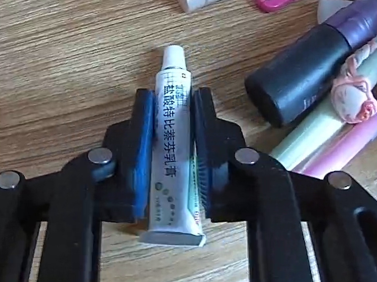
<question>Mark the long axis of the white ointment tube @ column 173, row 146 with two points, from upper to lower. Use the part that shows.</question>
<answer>column 173, row 45 and column 173, row 246</answer>
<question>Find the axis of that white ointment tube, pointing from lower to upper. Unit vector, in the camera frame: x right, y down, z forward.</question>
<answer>(-0.02, -0.96, 0.28)</answer>
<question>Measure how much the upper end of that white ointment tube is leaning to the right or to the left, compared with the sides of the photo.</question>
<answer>0°</answer>
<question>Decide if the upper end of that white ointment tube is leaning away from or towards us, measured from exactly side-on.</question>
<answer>away</answer>
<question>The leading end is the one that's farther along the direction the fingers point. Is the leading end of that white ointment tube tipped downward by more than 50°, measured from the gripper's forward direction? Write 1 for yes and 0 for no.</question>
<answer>0</answer>
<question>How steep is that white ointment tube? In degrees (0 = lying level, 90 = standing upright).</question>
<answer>3°</answer>
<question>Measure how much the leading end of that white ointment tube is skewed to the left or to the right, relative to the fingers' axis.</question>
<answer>0°</answer>
